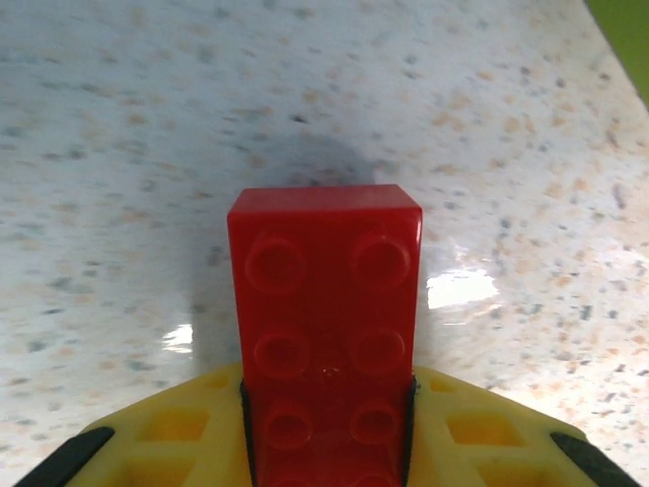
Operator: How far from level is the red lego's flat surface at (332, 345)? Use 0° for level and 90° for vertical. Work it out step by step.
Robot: Normal (right, down, forward): x=0.02, y=0.27, z=-0.96
Up: x=0.06, y=0.27, z=-0.96
Result: 2°
